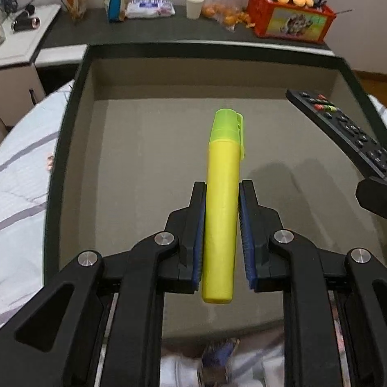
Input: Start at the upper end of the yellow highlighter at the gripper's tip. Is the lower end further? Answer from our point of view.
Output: no
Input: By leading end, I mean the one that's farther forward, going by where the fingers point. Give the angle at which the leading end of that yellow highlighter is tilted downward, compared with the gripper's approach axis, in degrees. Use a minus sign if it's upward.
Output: -40
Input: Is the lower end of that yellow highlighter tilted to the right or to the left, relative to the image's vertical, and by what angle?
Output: to the left by 4°
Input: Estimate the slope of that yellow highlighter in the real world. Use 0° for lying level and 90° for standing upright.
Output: 3°
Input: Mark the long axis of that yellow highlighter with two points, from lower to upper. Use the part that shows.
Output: [215, 303] and [228, 108]
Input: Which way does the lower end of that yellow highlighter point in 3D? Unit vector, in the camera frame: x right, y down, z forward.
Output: (-0.11, 0.94, -0.32)
